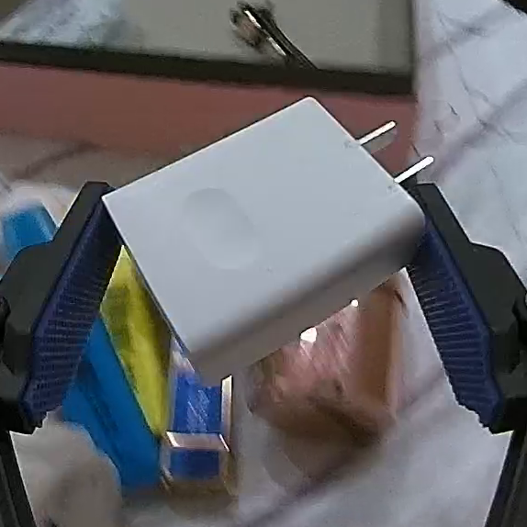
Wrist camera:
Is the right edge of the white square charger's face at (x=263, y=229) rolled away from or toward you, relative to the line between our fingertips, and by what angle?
5 deg toward me
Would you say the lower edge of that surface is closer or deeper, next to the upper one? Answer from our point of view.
closer
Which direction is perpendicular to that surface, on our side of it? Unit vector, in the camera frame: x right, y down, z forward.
x=-0.07, y=-0.44, z=-0.89
